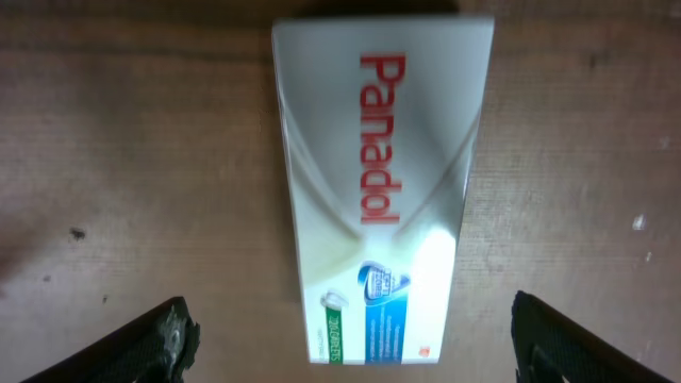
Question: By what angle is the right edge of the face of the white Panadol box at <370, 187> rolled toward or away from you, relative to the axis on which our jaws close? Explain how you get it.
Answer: Normal (right, down, forward): [-0.01, 0.47, -0.88]
Line between the fingertips: [1.00, 0.01, 0.00]
Result: 0 degrees.

